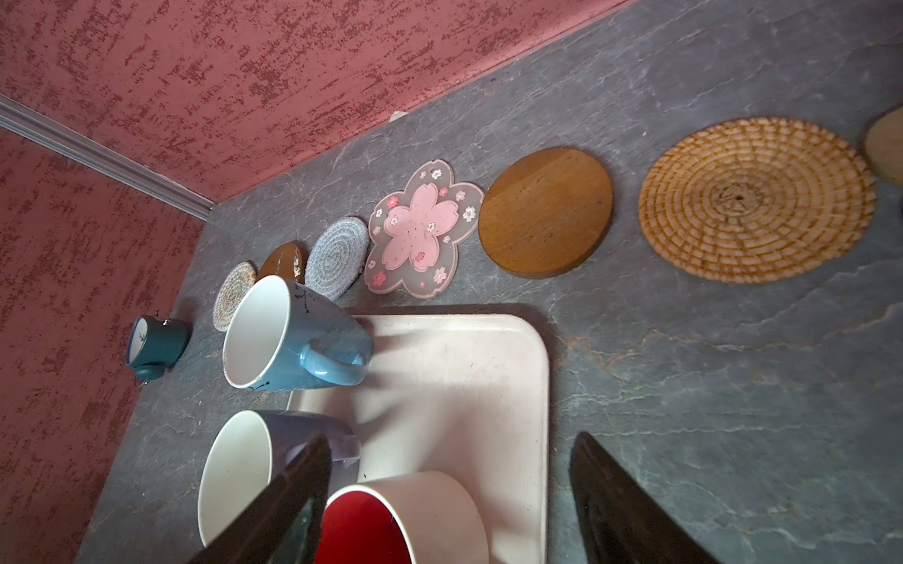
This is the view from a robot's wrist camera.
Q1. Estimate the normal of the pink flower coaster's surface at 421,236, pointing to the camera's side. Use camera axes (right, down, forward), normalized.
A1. [-0.50, -0.34, -0.80]

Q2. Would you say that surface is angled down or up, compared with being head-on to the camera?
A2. Up

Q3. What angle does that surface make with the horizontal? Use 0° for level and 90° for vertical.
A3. 0 deg

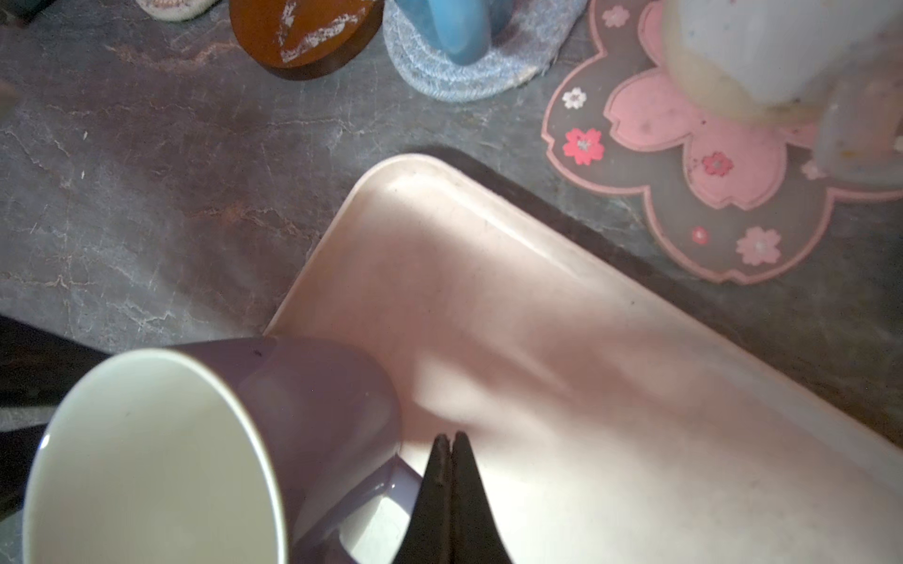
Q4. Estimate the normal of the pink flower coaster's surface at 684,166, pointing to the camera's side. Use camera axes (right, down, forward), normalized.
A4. [-0.21, -0.10, -0.97]

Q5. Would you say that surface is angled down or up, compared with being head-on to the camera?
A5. Up

